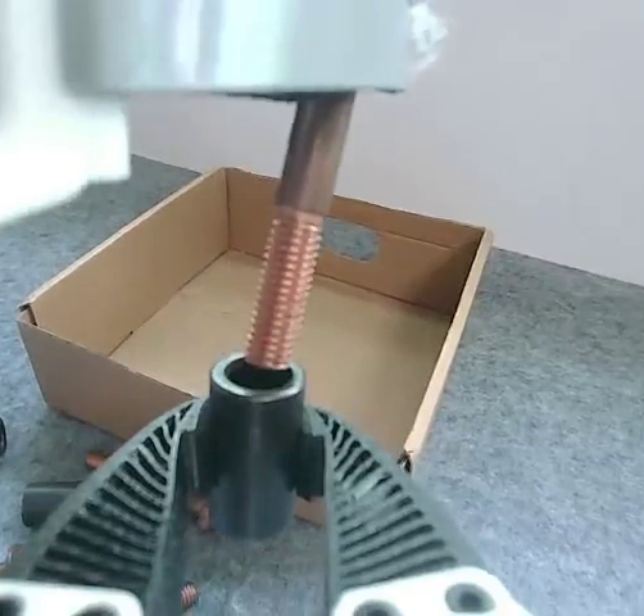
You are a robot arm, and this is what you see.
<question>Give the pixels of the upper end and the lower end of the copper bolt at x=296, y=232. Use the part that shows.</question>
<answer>x=329, y=88 and x=264, y=367</answer>
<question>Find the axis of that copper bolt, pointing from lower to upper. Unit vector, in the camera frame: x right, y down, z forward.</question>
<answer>x=0.24, y=-0.92, z=-0.30</answer>
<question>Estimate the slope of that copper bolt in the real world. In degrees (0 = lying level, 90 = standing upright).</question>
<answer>69 degrees</answer>
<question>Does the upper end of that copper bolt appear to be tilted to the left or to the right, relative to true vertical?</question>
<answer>Right</answer>
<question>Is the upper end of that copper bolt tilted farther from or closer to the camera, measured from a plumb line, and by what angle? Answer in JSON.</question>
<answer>{"direction": "farther", "degrees": 18}</answer>
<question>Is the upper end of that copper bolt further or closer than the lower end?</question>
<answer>Closer</answer>
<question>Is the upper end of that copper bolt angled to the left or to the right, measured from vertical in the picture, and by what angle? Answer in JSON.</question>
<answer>{"direction": "right", "degrees": 13}</answer>
